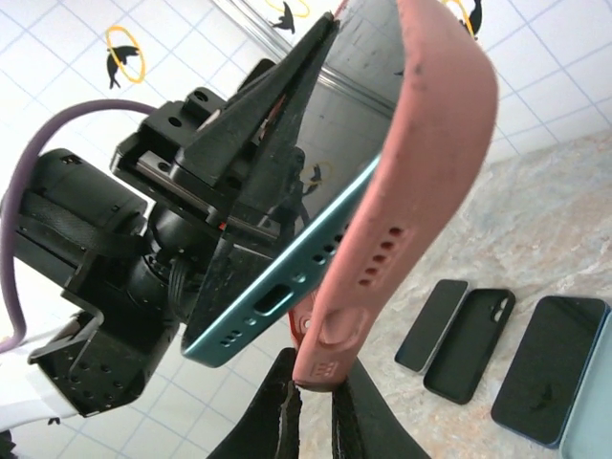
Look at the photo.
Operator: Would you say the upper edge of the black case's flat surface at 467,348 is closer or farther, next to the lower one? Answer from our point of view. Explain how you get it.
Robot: Normal (right, down, forward): x=-0.75, y=-0.62, z=-0.22
Result: farther
